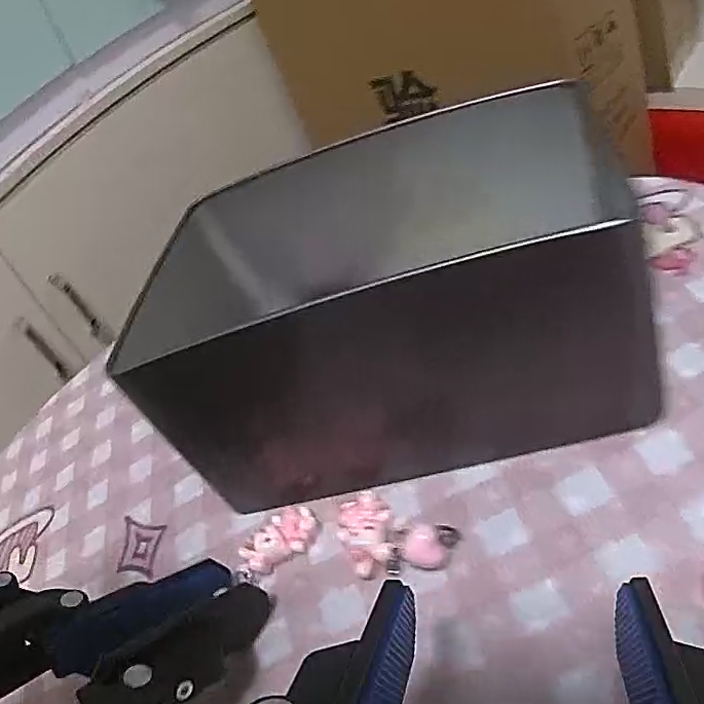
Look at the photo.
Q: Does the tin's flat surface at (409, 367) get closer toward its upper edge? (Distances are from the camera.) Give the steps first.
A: Normal (right, down, forward): [-0.09, 0.67, -0.74]
Result: Yes
